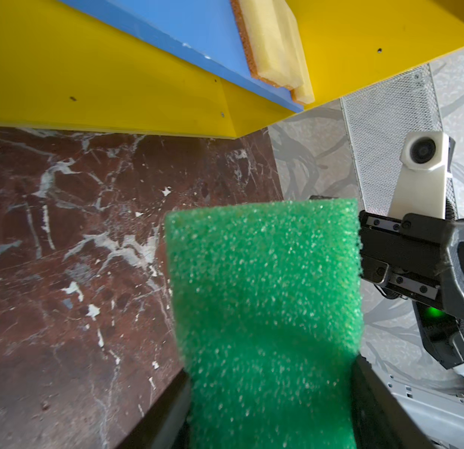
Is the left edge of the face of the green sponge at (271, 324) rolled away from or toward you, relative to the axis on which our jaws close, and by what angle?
5° toward
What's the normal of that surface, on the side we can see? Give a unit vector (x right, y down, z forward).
x=-0.08, y=-0.06, z=-0.99
